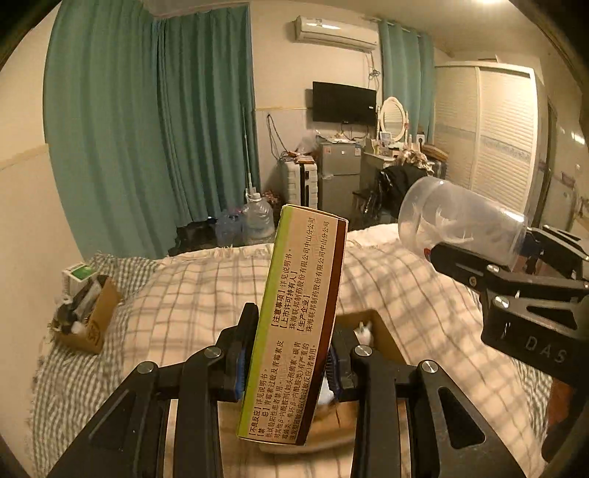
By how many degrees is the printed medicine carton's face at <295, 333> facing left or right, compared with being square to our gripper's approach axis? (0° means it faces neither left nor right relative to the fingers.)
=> 7 deg right
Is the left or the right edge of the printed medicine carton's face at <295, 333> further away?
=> The right edge
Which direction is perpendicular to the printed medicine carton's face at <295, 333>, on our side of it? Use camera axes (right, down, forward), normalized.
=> x=0.15, y=-0.31, z=-0.94
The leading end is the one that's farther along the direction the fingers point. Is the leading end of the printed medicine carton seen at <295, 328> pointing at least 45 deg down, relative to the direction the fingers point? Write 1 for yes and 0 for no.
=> 0
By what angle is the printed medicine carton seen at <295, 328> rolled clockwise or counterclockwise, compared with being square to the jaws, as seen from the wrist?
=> 13 deg clockwise
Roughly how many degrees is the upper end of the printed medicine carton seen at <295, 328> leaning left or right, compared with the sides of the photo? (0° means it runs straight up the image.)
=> 11 deg right
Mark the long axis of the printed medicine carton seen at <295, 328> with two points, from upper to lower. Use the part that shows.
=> <316, 208> and <270, 444>
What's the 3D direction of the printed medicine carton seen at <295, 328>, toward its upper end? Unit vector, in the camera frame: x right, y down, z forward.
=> x=0.18, y=-0.92, z=0.34
